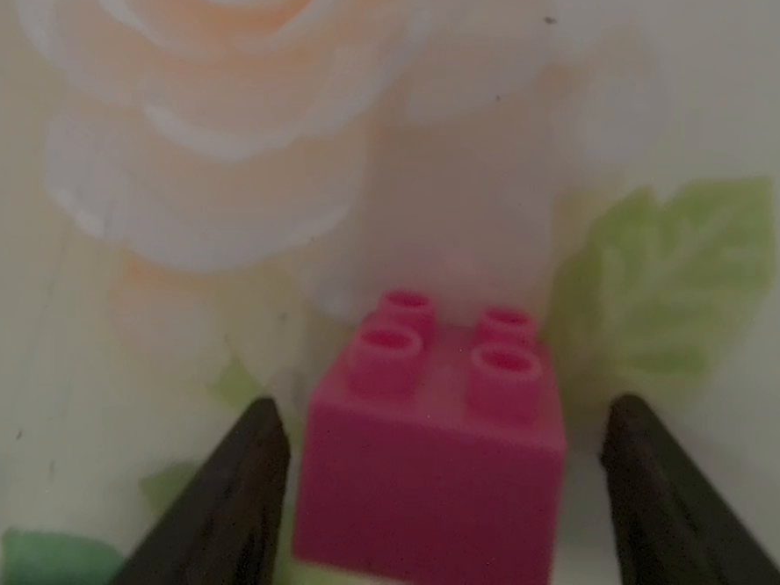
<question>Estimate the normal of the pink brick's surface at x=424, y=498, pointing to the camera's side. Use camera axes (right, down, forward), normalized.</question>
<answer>(-0.23, 0.21, -0.95)</answer>
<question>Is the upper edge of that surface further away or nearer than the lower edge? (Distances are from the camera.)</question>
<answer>Nearer.</answer>
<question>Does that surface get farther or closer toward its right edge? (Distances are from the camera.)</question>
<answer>Closer.</answer>
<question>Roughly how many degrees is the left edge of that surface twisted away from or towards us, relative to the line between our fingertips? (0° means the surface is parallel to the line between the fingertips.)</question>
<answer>8 deg away.</answer>
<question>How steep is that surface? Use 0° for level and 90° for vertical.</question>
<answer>6 deg.</answer>
